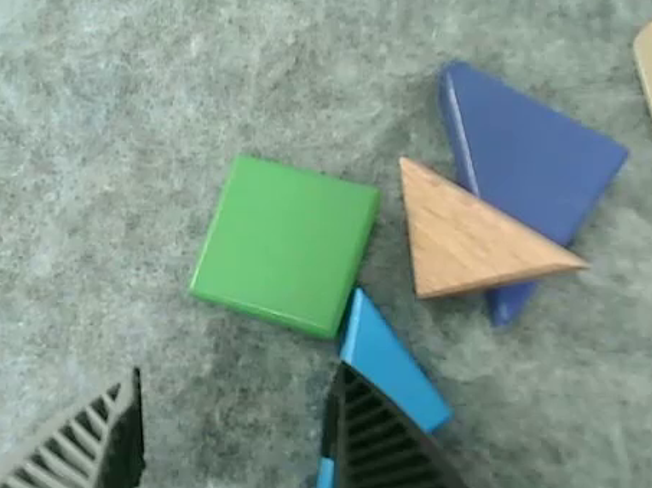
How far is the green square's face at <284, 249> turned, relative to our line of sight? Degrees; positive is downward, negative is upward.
-15
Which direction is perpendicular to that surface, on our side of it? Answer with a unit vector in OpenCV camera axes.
x=0.07, y=-0.26, z=-0.96
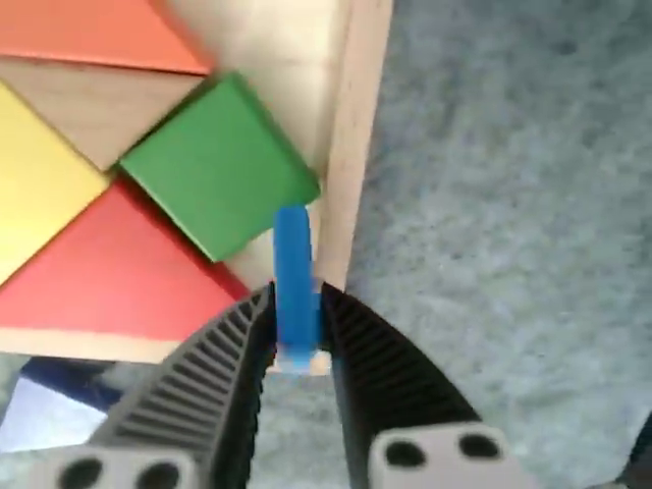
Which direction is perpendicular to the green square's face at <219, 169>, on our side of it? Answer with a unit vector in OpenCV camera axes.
x=0.04, y=0.49, z=-0.87
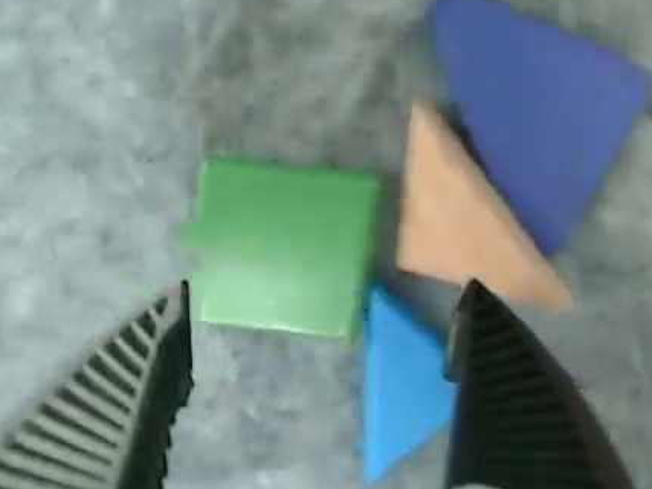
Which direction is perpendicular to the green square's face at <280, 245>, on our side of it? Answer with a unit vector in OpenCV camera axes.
x=0.02, y=0.36, z=-0.93
